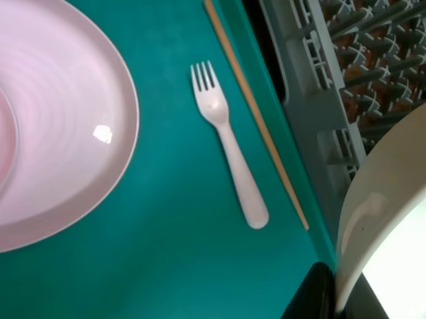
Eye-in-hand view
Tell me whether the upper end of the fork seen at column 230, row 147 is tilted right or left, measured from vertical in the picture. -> Left
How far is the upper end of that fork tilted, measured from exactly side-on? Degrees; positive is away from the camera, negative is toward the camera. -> -4
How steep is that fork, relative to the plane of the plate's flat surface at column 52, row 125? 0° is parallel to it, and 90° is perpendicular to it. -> 1 degree
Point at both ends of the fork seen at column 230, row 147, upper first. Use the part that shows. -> column 198, row 63 and column 261, row 227
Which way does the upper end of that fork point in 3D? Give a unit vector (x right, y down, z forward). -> (-0.36, -0.93, -0.08)
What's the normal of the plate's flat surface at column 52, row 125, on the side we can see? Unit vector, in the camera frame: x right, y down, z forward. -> (0.21, 0.01, -0.98)
